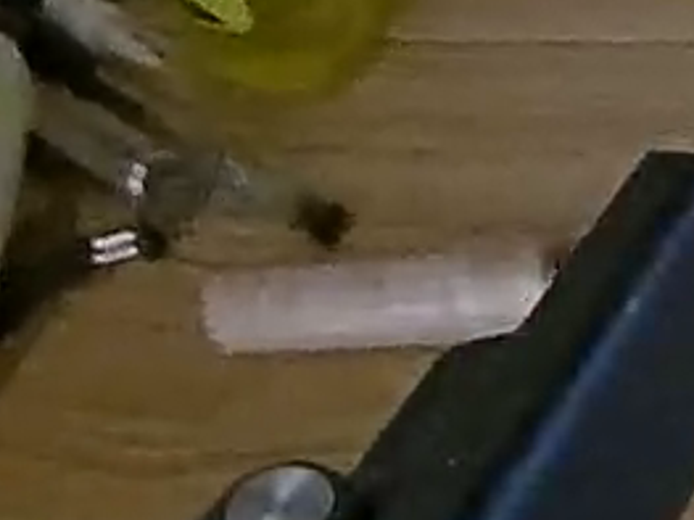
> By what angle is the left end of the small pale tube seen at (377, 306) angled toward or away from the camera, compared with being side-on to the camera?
28 degrees away from the camera
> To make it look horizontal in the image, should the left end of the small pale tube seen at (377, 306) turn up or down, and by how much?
Turn it 5 degrees up
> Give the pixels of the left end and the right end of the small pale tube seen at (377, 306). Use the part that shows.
(200, 319) and (554, 289)
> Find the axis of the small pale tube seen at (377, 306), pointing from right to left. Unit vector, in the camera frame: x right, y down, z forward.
x=-0.87, y=0.11, z=0.48
